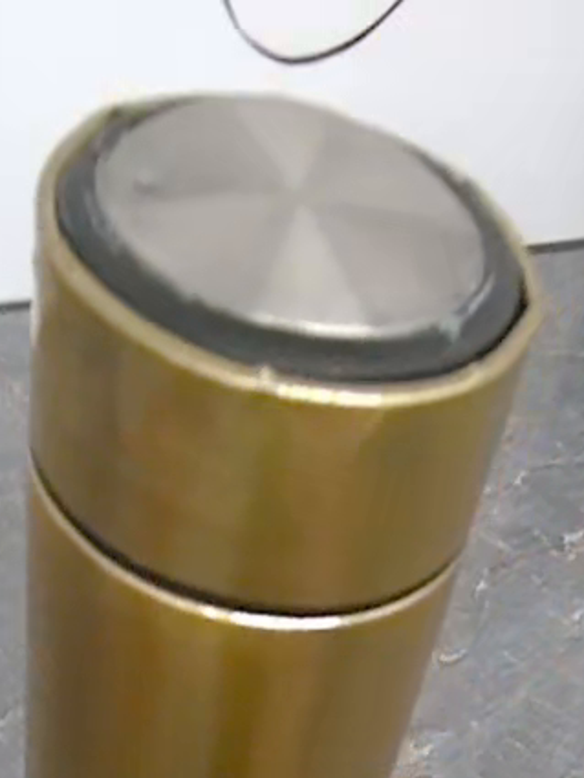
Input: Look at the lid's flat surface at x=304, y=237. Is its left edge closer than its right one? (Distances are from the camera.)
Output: yes
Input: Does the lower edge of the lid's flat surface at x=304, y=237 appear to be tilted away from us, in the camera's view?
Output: no
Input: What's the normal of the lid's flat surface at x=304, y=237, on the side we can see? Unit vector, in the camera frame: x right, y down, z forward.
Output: x=0.18, y=-0.82, z=-0.54
